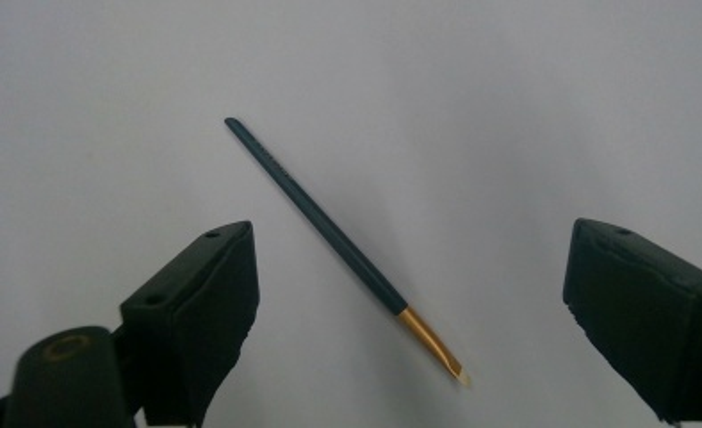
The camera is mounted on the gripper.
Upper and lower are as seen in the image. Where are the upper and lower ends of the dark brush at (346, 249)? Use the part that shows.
(228, 117) and (467, 382)
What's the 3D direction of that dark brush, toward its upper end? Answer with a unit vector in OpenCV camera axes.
[-0.67, -0.74, 0.09]
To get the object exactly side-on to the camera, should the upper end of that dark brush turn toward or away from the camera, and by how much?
turn it toward the camera by 2°
